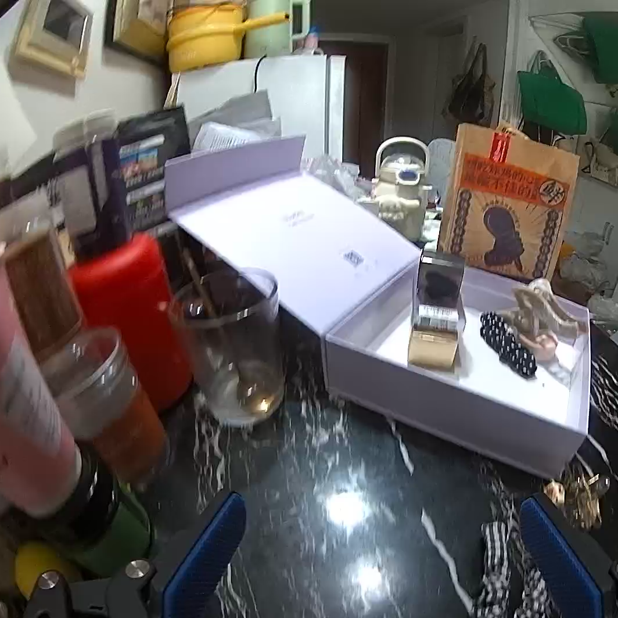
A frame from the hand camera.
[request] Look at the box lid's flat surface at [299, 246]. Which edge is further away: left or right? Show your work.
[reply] Normal (right, down, forward): [0.28, -0.66, -0.70]
Result: Right.
